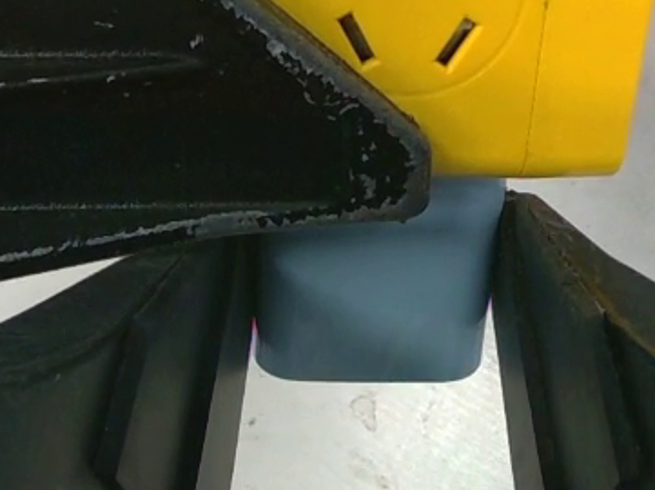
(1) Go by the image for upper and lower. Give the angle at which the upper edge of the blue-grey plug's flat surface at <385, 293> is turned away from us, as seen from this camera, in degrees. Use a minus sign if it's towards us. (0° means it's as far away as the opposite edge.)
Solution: -34
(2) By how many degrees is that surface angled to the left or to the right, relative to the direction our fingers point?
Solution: 4 degrees right
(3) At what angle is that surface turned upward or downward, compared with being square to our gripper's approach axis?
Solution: 29 degrees up
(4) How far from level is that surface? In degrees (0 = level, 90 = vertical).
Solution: 41 degrees
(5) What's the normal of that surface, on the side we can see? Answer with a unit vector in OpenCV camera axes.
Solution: x=0.00, y=0.51, z=-0.86
